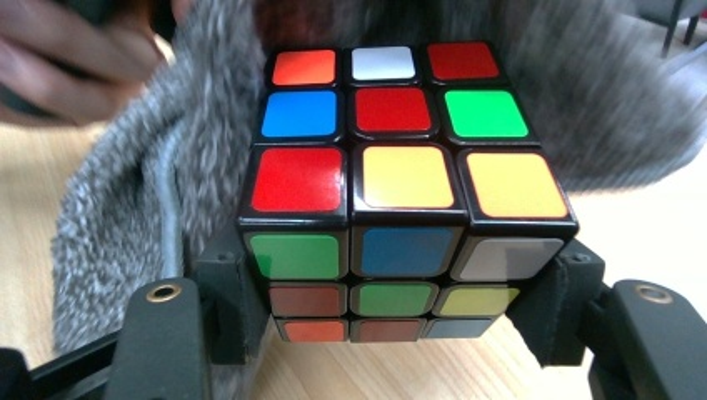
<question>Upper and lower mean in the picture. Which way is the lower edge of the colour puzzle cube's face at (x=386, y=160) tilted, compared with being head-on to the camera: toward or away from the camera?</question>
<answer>toward</answer>
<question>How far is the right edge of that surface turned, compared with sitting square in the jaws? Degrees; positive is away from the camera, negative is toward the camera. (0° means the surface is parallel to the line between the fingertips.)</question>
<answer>-1</answer>
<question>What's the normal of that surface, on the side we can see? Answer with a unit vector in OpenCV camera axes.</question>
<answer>x=0.00, y=-0.54, z=-0.84</answer>
